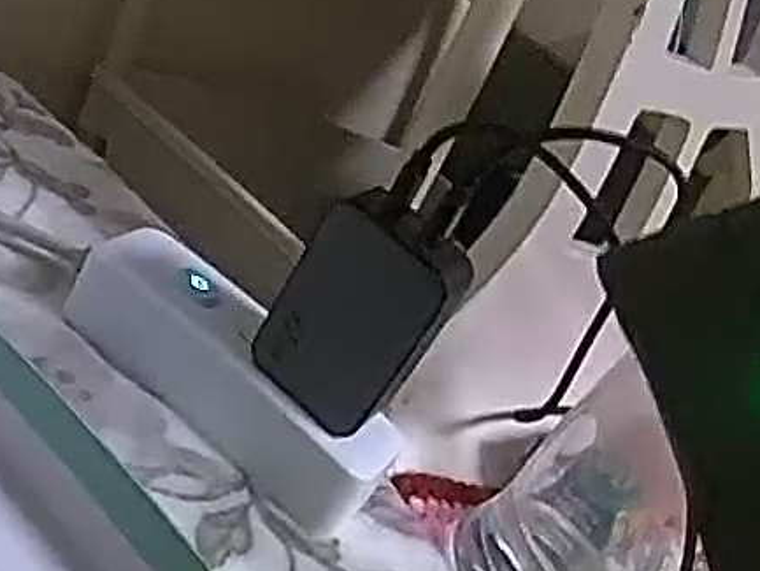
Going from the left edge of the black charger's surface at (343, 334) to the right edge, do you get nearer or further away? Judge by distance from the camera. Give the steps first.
Normal (right, down, forward): x=-0.31, y=0.23, z=-0.92
Result: Nearer.
